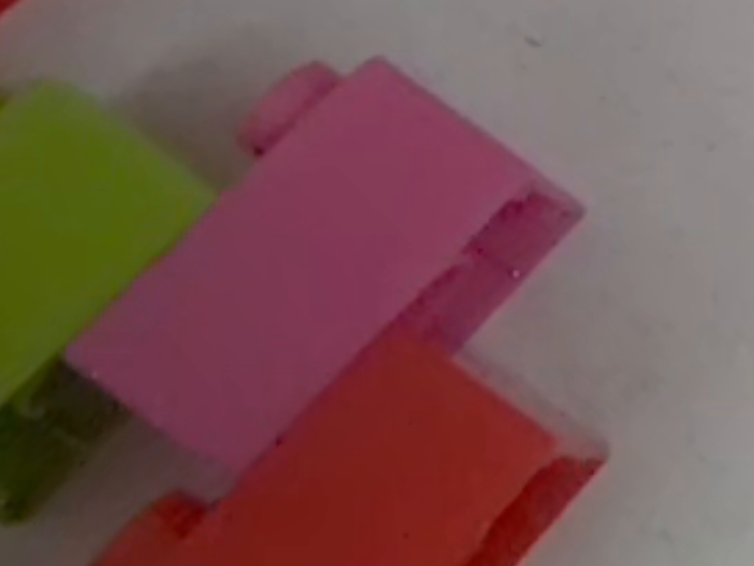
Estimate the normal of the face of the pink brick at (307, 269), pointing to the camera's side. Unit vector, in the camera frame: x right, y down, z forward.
x=-0.23, y=-0.12, z=-0.97
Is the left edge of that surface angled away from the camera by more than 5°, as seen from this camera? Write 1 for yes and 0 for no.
1
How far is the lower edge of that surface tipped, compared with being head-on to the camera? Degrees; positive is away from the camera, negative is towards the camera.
-8
